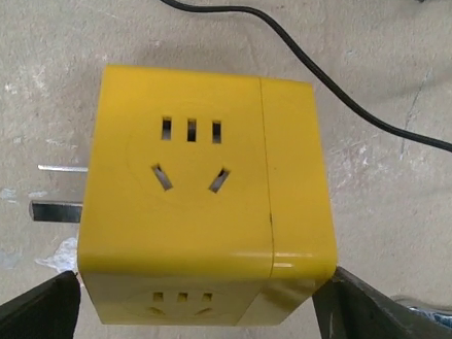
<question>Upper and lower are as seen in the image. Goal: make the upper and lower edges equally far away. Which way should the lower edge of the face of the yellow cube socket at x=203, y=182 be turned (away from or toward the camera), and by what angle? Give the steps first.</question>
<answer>Normal (right, down, forward): (0.16, -0.48, -0.86)
Result: turn it away from the camera by 27 degrees</answer>
